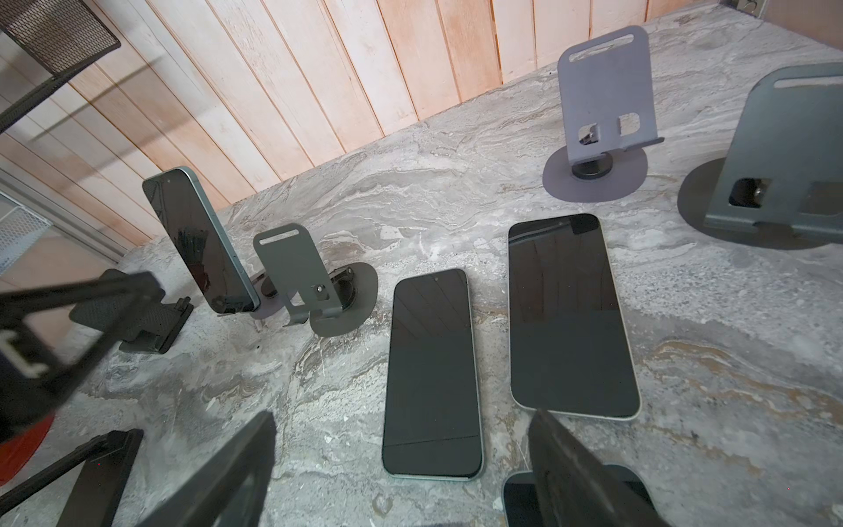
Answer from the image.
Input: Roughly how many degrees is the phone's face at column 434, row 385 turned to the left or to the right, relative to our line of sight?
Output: To the left by 19 degrees
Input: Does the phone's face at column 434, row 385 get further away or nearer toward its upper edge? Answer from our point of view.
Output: Further away
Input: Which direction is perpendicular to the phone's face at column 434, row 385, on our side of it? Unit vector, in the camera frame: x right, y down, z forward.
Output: (-0.36, -0.57, -0.74)
